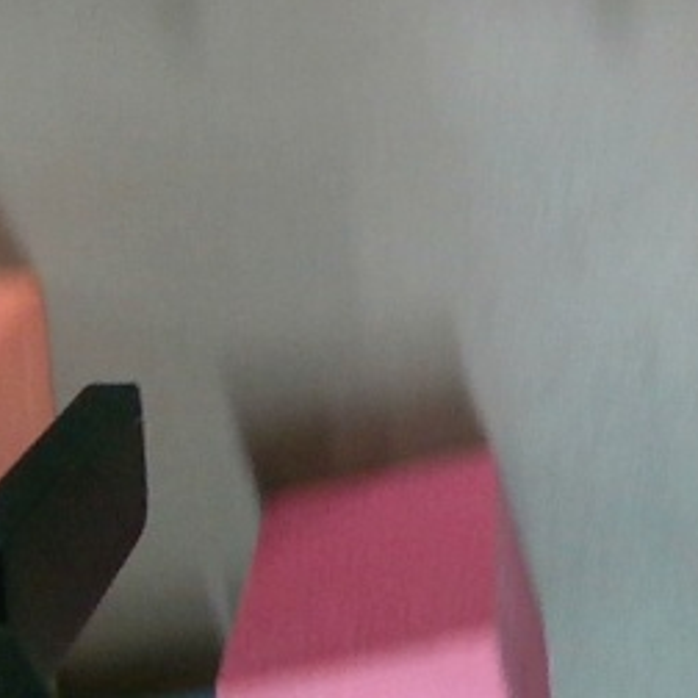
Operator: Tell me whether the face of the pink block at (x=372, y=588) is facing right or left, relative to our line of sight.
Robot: left
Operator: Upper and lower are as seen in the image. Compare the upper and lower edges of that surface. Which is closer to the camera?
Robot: lower
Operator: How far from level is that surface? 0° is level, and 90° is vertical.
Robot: 89 degrees
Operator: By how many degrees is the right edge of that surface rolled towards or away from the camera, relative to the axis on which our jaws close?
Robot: 10 degrees towards
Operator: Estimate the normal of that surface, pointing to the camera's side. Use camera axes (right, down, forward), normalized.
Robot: [-0.24, -0.87, -0.43]
